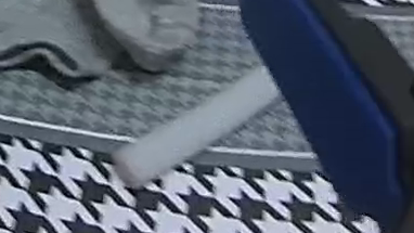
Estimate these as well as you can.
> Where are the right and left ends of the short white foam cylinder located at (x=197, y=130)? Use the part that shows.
(x=275, y=81) and (x=117, y=174)
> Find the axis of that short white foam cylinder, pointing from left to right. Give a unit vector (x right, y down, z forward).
[0.75, -0.44, 0.49]
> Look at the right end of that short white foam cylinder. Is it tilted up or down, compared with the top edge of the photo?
Up.
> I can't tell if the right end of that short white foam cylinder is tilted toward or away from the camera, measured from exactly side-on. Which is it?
Away from the camera.
